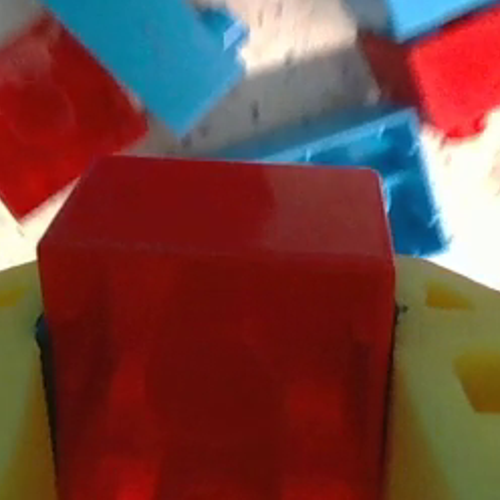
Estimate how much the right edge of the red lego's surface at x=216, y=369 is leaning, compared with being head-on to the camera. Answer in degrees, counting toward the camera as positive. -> 4
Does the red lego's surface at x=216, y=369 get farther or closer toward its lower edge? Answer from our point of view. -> farther
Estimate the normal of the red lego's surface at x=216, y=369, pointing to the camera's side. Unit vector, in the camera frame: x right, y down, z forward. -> (-0.02, 0.51, -0.86)
